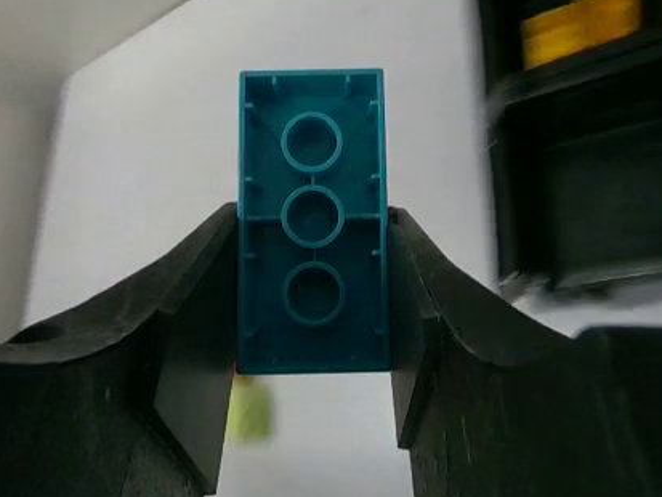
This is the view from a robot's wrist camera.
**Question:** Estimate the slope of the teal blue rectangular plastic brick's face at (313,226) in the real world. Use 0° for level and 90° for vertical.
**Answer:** 39 degrees

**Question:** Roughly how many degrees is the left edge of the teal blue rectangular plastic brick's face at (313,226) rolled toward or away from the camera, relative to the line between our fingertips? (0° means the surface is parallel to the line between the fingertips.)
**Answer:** 0 degrees

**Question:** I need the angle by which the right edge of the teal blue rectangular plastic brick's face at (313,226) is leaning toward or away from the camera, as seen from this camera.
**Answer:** 2 degrees toward

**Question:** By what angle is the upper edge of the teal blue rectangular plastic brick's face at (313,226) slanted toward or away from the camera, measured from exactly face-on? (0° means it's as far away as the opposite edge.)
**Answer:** 7 degrees away

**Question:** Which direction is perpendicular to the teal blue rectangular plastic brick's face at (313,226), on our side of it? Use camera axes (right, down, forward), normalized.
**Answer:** [-0.01, -0.09, -1.00]

